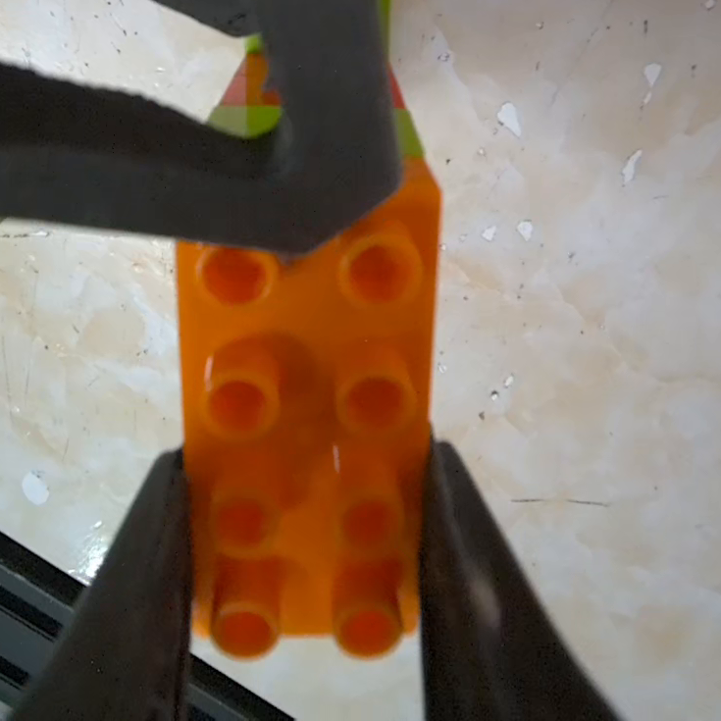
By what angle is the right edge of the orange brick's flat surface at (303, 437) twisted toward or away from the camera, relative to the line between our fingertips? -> 0°.
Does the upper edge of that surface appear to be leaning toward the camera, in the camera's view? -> Yep.
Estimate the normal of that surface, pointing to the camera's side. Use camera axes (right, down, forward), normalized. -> x=0.08, y=0.53, z=-0.84
